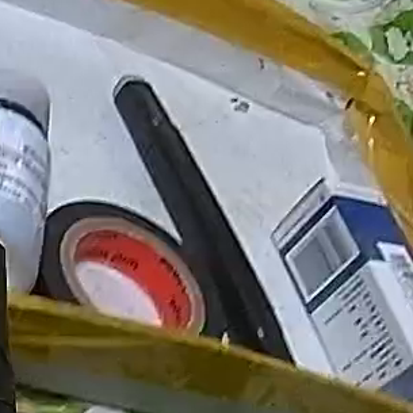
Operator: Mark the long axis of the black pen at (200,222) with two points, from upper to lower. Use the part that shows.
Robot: (126,78) and (266,370)
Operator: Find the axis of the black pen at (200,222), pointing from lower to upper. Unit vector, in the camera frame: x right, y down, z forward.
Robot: [-0.37, -0.76, 0.54]
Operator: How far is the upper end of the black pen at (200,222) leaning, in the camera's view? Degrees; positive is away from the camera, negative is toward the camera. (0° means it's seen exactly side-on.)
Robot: 33
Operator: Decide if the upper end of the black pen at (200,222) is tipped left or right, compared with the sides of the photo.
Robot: left
